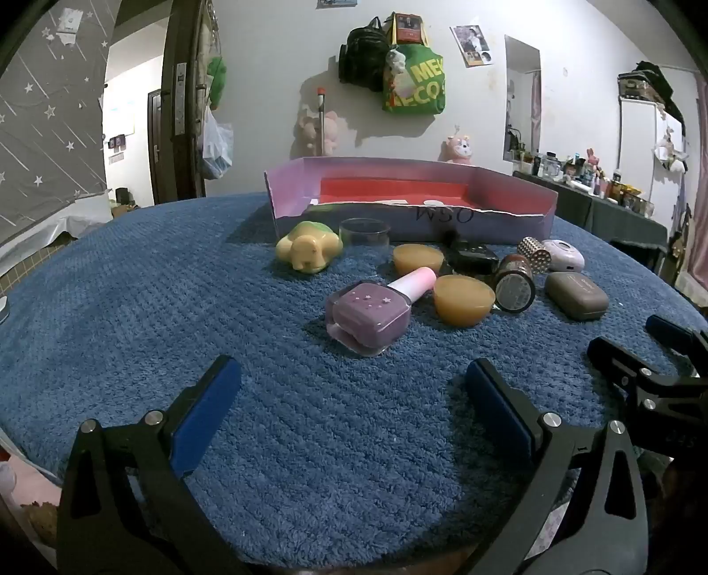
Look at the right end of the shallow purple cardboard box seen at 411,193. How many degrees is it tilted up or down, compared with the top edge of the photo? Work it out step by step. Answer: Ends: right 555,219; left 264,187
Result: 6° down
